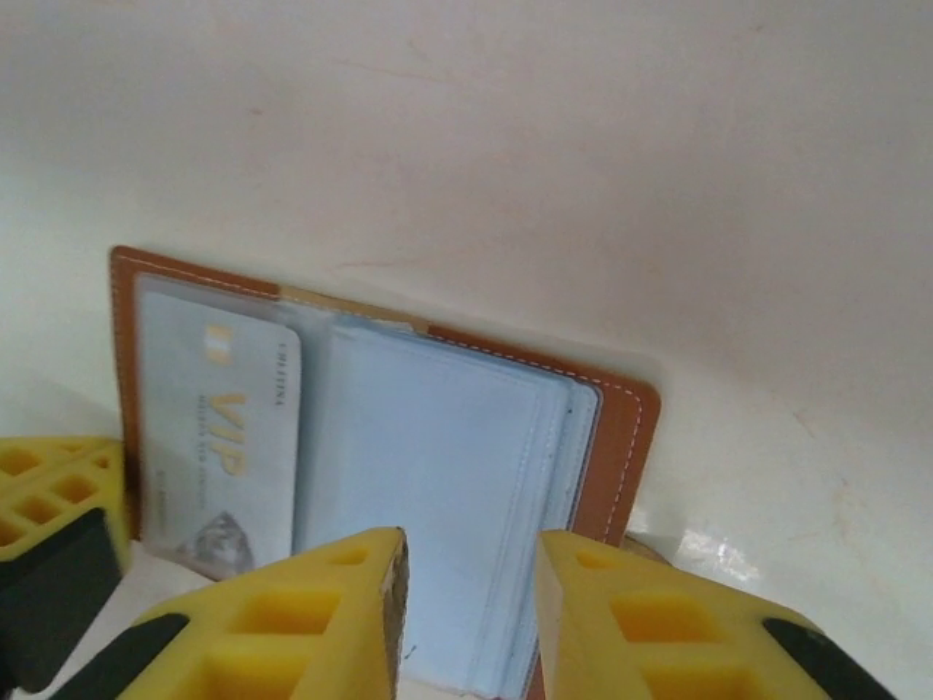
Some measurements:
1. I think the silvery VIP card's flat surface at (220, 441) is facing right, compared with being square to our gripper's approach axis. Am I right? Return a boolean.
false
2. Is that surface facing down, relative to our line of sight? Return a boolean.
true
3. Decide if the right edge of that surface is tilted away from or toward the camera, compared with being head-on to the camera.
toward
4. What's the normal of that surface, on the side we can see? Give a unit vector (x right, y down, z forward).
(-0.32, 0.24, -0.92)
